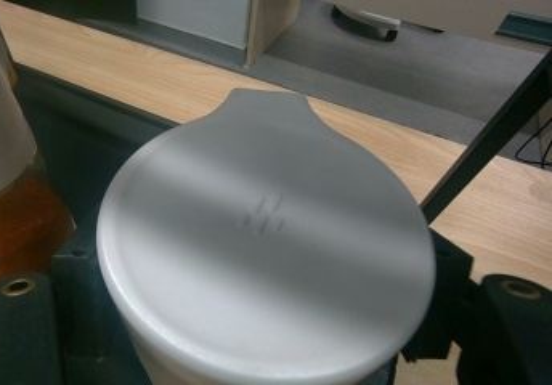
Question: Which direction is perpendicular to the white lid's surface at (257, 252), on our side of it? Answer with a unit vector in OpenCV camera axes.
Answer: (0.18, -0.65, -0.74)

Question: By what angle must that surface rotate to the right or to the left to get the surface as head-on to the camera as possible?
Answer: turn it to the left by 10 degrees

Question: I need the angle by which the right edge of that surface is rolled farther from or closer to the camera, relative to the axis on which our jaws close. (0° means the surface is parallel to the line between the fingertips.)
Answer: farther from the camera by 2 degrees

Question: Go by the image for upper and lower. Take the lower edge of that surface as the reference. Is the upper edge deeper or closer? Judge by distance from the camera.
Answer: deeper

